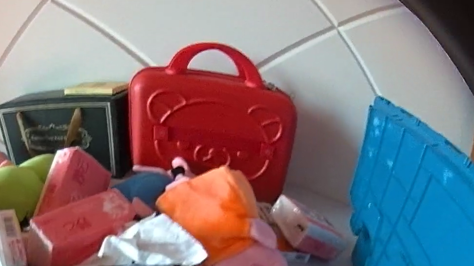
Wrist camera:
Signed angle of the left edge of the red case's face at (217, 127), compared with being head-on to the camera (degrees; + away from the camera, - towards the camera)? -4
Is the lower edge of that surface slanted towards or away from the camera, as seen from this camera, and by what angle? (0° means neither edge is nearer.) 12 deg away from the camera.
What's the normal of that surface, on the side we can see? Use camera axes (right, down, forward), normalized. [0.12, 0.23, -0.97]
